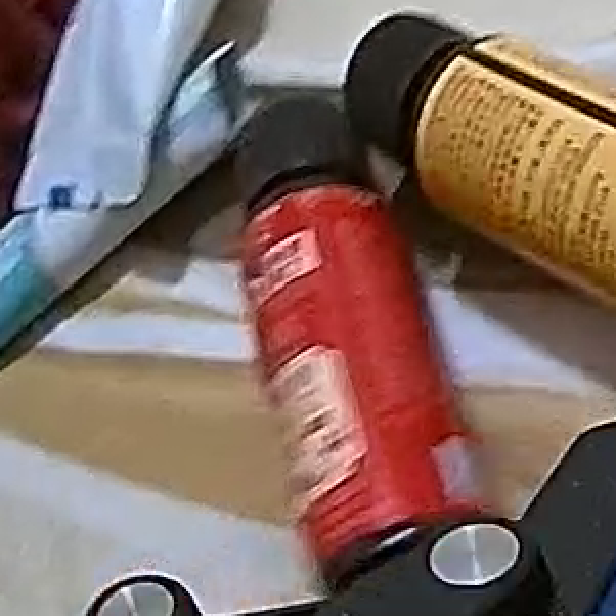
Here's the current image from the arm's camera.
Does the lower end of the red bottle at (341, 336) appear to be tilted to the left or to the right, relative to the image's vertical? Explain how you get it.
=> Ends: lower (409, 567); upper (294, 99)
Result: To the right.
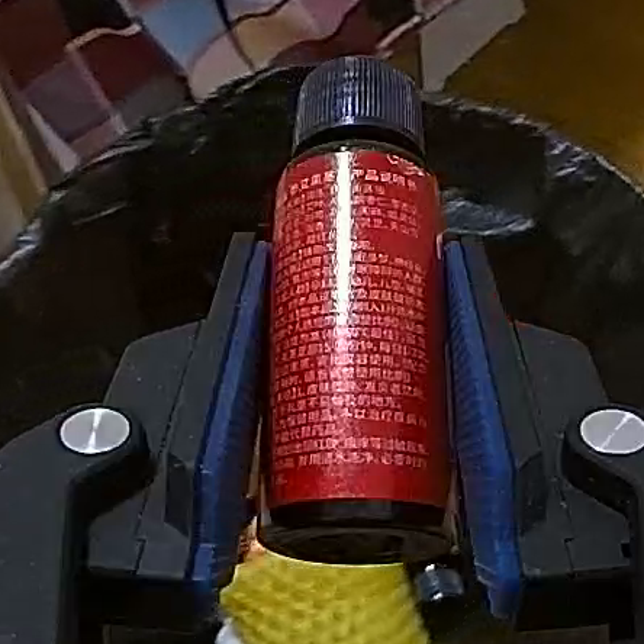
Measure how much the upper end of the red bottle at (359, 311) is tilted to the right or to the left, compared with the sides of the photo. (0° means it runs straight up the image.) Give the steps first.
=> Ends: upper (359, 58); lower (359, 562)
Result: 0°.
